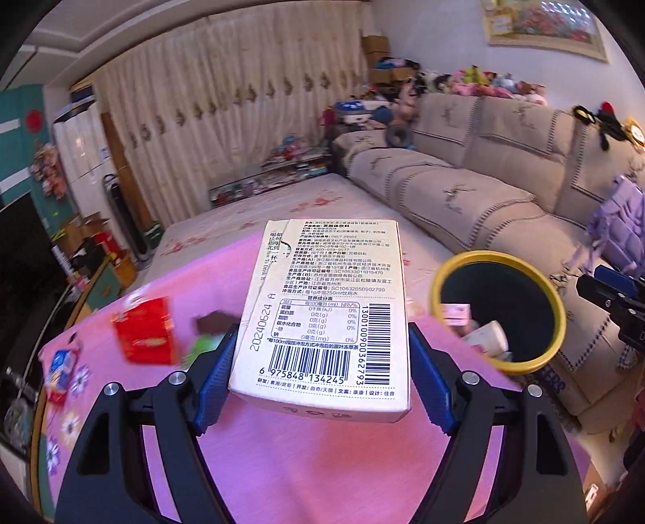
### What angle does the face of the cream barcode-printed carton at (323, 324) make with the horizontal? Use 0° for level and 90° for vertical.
11°.

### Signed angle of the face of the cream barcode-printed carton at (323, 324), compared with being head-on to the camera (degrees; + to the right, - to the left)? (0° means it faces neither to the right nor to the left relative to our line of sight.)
-6

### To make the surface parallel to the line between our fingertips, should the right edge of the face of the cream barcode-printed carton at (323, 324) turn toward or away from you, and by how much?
Turn it away from me by 7°.

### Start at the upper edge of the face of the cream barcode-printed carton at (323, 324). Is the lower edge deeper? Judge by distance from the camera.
No.

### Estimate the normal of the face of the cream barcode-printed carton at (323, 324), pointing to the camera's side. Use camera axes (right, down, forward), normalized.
x=-0.10, y=-0.66, z=-0.74

